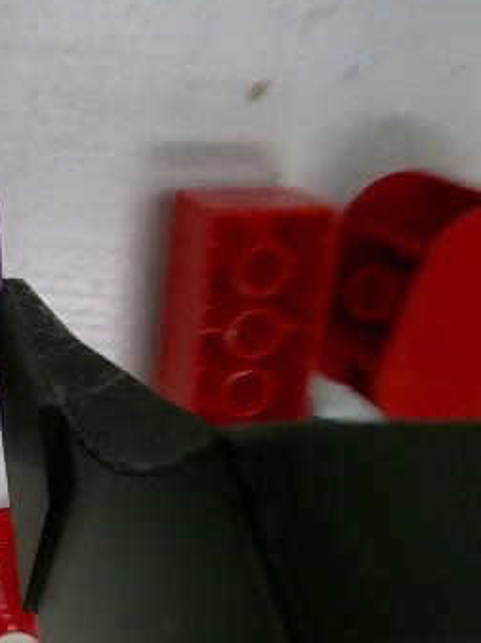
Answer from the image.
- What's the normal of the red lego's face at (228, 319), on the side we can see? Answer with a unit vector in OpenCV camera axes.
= (0.40, 0.41, -0.82)
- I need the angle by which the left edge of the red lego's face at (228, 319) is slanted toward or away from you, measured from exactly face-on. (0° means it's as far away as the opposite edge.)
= 25° toward me.
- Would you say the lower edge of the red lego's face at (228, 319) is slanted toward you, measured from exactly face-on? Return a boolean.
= False
